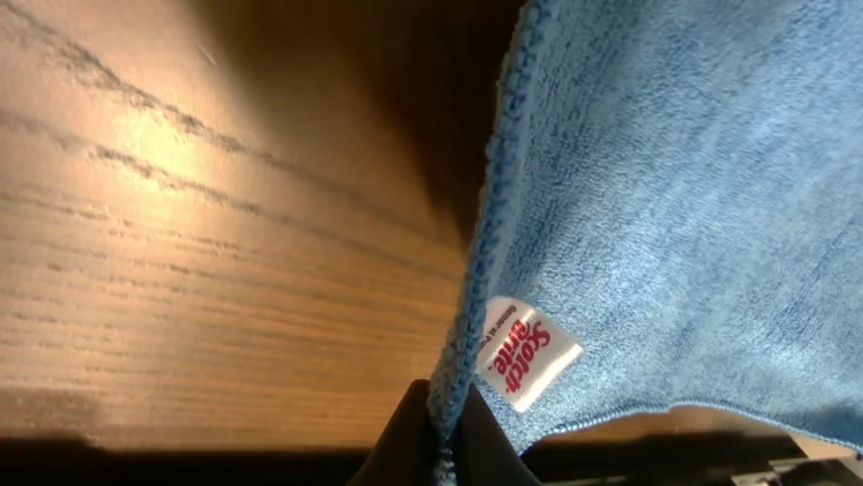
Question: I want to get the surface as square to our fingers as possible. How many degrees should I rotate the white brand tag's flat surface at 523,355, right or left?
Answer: Turn it 25 degrees left.

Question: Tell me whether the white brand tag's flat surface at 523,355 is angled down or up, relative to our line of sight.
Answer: Down.

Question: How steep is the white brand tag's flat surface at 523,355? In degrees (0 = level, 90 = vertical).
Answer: 20 degrees.

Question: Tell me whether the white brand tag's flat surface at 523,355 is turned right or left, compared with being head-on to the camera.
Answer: Right.

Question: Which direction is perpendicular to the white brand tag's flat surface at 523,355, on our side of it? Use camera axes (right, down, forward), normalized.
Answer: [0.41, 0.37, -0.83]

